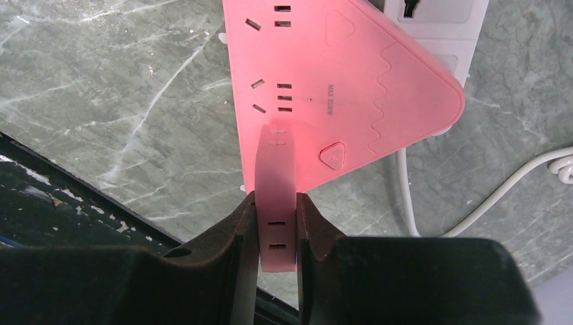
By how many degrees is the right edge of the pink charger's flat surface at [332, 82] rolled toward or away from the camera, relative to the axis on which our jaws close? 9 deg toward
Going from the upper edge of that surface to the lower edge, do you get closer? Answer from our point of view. no
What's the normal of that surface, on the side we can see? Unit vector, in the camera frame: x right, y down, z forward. (-0.18, 0.48, -0.86)
